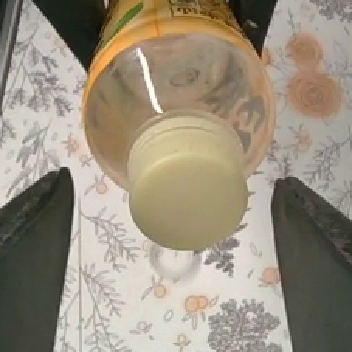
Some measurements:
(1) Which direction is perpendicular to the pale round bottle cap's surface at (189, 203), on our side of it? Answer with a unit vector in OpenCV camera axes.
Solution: (0.11, 0.51, -0.85)
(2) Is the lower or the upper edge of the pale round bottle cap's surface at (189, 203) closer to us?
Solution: Upper.
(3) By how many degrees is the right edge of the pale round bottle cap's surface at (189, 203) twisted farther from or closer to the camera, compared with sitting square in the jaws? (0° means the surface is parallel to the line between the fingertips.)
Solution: Farther by 7 degrees.
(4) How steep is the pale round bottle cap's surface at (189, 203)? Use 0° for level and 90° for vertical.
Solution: 51 degrees.
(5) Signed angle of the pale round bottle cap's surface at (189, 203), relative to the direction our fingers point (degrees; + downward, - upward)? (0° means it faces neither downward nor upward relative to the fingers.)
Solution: -25
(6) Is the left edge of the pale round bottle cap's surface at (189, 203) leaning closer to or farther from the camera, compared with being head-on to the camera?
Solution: Closer.
